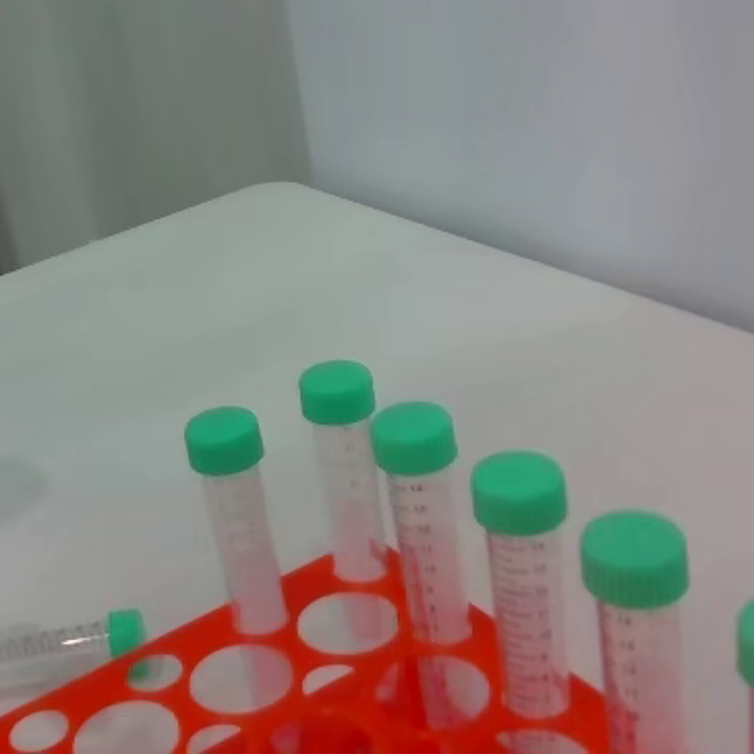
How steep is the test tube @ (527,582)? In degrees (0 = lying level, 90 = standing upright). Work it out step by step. Ends: upper (515,452); lower (539,720)
Axis, lower to upper (right, down, forward): [-0.10, -0.86, -0.51]
Up: [-0.11, -0.88, -0.47]
Result: 87 degrees.
